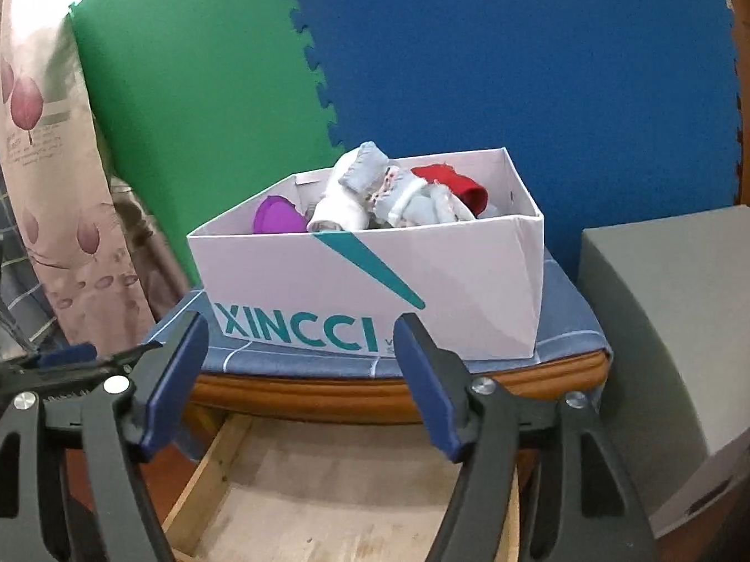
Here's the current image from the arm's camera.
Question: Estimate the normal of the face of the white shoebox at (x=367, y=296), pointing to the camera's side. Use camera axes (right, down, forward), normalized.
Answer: [-0.26, 0.53, -0.81]

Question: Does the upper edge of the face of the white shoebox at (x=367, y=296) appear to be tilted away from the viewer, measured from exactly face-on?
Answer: no

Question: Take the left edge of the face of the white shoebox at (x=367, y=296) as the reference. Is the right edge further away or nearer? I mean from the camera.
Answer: nearer

